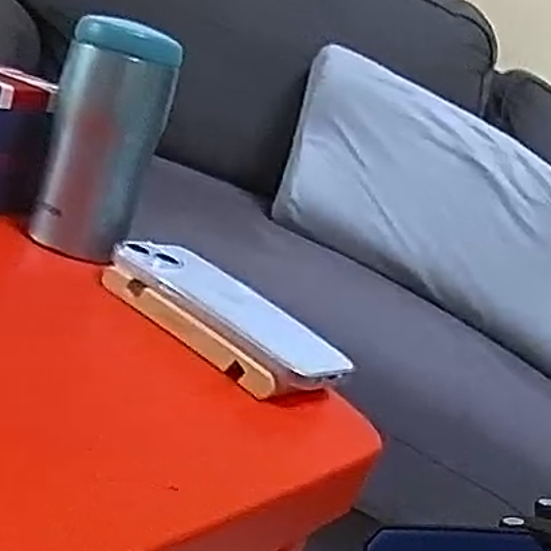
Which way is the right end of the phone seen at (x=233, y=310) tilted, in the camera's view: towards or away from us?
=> Towards
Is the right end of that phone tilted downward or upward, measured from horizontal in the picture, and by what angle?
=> 35° down
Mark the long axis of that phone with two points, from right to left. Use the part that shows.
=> (x=339, y=389) and (x=123, y=237)
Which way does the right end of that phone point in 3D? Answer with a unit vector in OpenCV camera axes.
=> (0.76, 0.49, -0.42)
